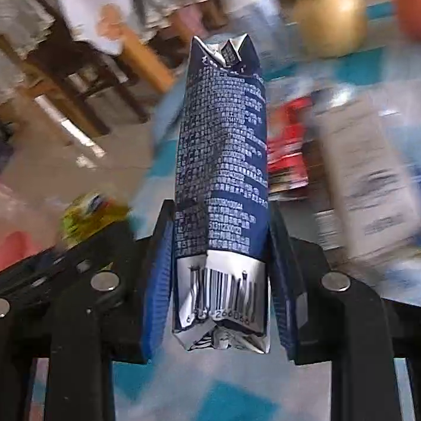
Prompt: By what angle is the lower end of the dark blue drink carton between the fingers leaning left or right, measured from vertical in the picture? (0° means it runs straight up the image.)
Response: 0 degrees.

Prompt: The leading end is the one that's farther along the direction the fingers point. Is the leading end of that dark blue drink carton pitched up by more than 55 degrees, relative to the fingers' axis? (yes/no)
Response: No.

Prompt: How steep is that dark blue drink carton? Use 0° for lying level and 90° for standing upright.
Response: 12 degrees.

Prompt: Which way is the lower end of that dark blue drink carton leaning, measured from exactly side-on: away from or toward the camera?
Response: Toward the camera.

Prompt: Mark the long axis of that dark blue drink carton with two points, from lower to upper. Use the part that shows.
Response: x=223, y=354 and x=221, y=34

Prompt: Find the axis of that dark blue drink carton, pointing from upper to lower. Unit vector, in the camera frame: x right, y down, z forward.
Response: x=-0.01, y=0.92, z=-0.38

